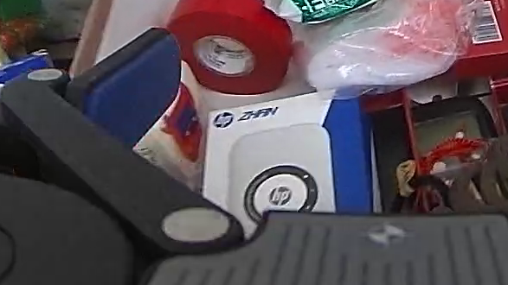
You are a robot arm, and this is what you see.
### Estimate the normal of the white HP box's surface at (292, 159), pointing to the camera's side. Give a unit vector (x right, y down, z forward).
[-0.31, -0.59, -0.74]

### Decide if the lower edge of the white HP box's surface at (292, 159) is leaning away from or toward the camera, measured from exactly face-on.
Toward

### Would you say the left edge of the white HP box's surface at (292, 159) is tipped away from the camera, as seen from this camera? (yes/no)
Yes

